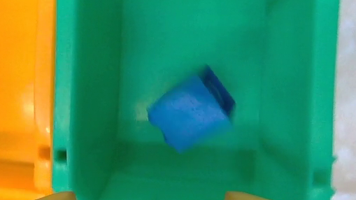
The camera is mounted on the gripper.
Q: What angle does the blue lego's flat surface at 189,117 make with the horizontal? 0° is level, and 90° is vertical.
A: 11 deg
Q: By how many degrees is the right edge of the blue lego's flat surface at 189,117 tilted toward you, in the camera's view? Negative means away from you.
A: 4
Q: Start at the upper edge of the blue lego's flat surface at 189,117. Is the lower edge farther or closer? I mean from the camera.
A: farther
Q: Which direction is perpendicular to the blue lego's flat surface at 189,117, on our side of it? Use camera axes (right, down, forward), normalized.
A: (-0.11, 0.23, -0.97)
